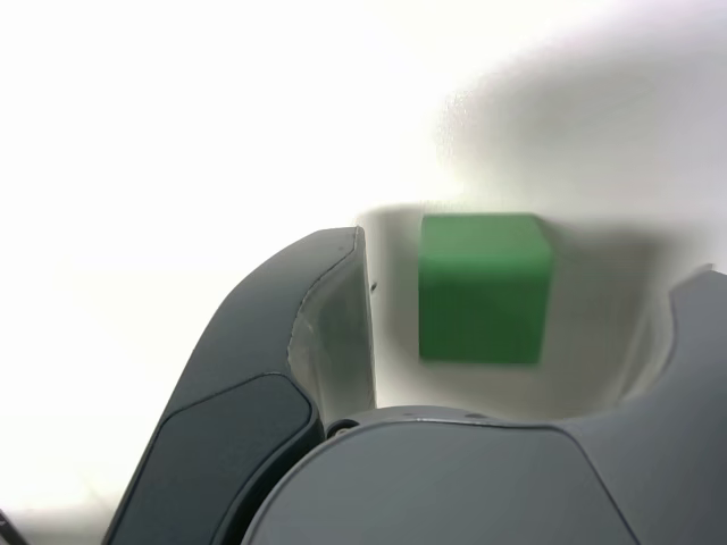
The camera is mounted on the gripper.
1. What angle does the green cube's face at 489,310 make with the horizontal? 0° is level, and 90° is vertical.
2°.
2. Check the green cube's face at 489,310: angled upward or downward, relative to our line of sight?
Down.
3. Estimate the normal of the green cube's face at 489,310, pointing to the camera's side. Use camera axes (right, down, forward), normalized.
[-0.18, 0.40, -0.90]
